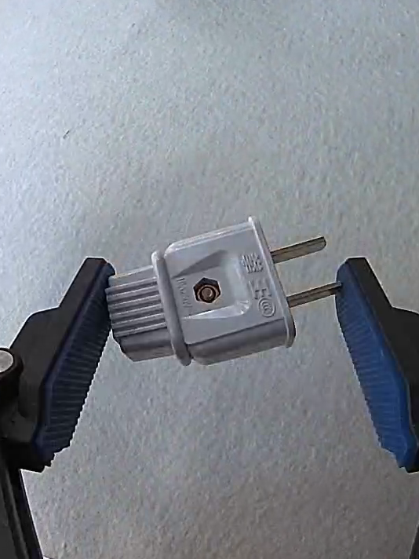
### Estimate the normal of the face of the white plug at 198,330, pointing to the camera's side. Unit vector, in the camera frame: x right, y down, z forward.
x=-0.15, y=-0.30, z=-0.94

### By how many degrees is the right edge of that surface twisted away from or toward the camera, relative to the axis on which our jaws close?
toward by 7 degrees

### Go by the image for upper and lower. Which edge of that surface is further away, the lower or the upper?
upper

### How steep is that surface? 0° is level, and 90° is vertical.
4 degrees

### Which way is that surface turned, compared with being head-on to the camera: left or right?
left

